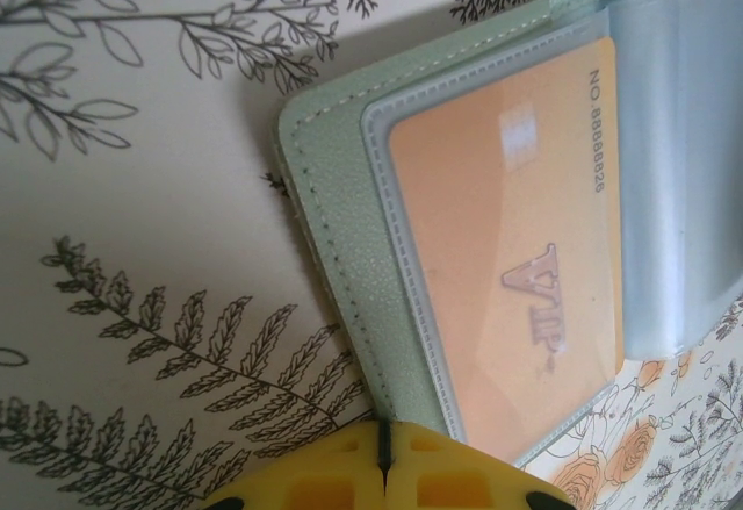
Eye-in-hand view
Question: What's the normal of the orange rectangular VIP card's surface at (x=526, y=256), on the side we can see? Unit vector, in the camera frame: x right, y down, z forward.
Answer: [0.50, 0.22, -0.84]

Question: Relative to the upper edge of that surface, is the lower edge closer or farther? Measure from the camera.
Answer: Farther.

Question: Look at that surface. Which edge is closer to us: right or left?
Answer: The left edge.

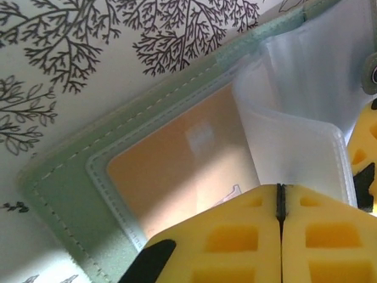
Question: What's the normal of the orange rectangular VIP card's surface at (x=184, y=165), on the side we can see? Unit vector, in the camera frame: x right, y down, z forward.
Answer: [0.54, 0.32, -0.78]

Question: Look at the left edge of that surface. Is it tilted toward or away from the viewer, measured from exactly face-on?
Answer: Toward the viewer.

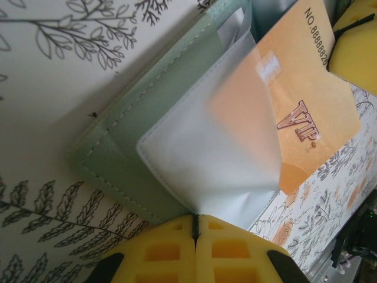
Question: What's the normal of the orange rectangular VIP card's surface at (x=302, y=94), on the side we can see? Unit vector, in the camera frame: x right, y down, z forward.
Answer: [0.28, 0.48, -0.83]

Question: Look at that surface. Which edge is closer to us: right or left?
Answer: The left edge.

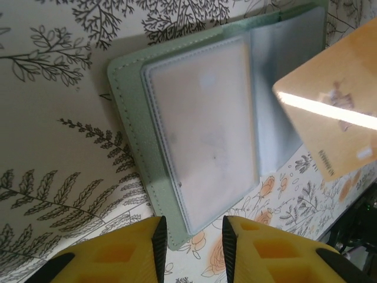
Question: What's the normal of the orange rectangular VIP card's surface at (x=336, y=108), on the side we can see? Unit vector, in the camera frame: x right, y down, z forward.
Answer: [-0.01, 0.56, -0.83]

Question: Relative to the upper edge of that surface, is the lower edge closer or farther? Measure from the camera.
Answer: Farther.

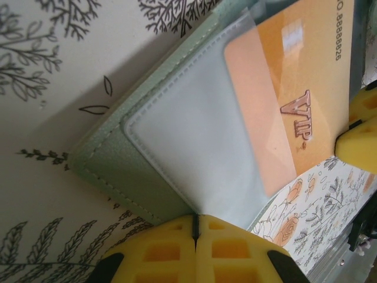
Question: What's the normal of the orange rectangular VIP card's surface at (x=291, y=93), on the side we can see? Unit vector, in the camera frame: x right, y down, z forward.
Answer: [0.38, 0.46, -0.80]

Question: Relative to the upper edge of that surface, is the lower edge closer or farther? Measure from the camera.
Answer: Farther.

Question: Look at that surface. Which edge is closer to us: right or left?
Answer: The left edge.

